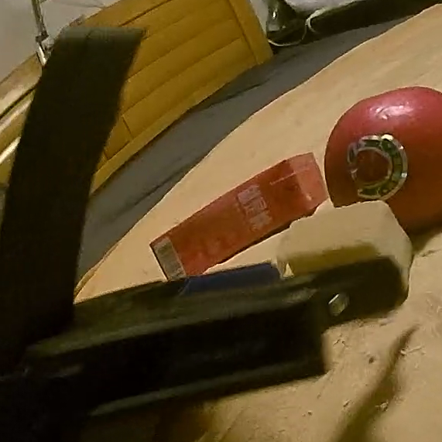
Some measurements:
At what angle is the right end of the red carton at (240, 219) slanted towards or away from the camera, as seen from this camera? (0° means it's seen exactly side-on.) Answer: Towards the camera by 29 degrees.
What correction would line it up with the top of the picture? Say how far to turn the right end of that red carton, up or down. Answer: Turn it down by 30 degrees.
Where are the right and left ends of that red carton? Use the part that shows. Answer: (323, 176) and (160, 268)
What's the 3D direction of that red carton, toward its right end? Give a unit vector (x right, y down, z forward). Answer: (0.77, -0.39, -0.50)
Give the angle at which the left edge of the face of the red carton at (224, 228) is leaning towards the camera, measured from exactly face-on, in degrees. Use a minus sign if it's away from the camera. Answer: -28
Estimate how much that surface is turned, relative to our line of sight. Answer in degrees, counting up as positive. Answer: -16
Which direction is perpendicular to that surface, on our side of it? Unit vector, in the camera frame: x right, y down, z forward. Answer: (-0.46, 0.23, -0.86)
